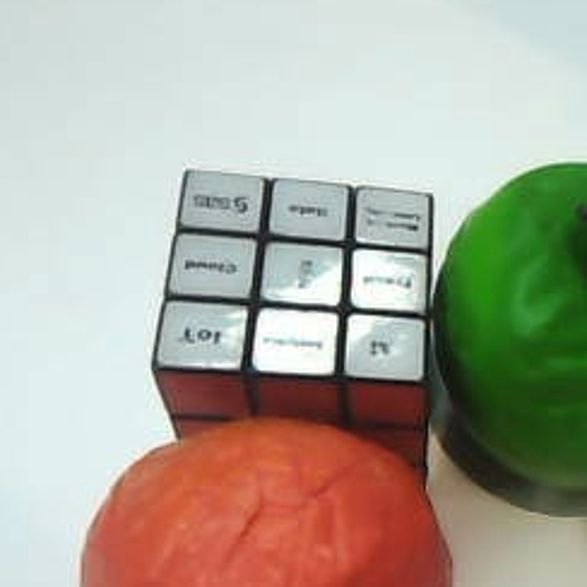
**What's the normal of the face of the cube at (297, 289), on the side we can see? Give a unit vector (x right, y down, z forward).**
[-0.05, -0.60, -0.80]

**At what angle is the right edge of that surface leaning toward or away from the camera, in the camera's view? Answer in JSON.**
{"direction": "toward", "degrees": 3}

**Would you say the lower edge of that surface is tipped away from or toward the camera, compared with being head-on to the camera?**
toward

